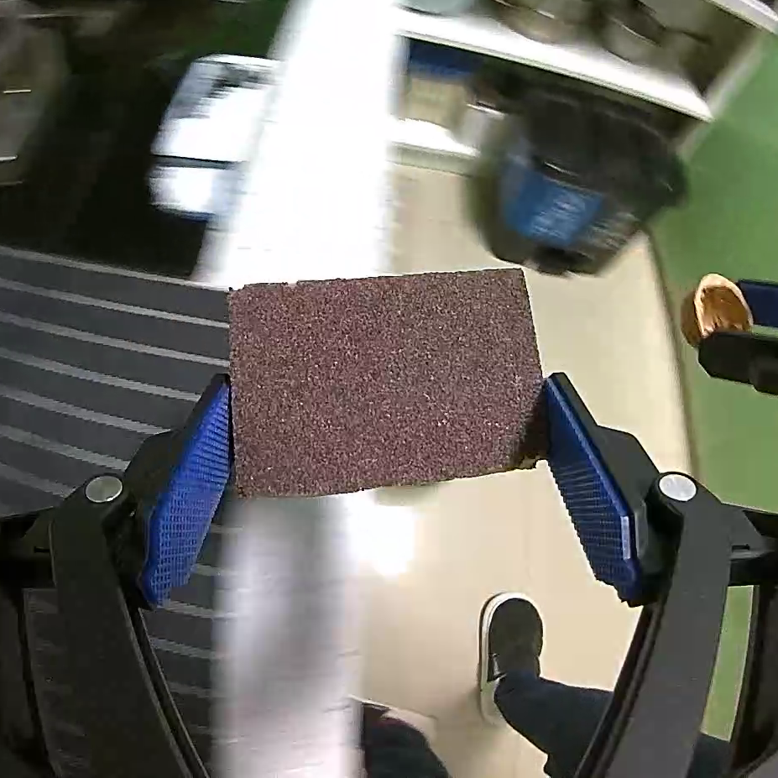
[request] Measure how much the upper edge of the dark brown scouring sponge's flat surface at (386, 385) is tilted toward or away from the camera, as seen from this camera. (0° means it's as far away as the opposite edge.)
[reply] away by 7°
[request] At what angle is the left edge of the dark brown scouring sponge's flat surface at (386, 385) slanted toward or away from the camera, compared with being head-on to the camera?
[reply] toward by 4°
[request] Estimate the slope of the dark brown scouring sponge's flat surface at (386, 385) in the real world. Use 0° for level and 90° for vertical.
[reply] 13°
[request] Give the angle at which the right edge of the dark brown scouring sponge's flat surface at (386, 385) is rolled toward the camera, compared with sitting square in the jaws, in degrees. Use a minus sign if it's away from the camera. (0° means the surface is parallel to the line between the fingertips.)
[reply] -4
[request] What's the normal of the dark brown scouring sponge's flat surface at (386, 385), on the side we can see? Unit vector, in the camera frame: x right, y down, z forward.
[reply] [0.08, -0.12, -0.99]
